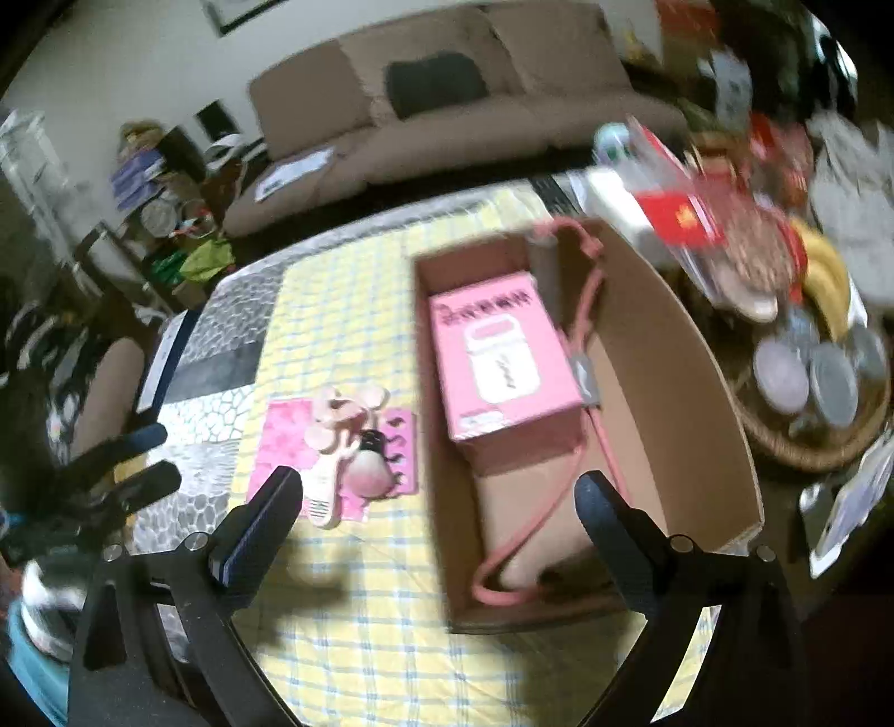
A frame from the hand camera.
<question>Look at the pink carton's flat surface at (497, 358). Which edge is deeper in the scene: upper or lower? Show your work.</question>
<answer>Normal (right, down, forward): [-0.25, -0.55, -0.80]
Result: upper</answer>
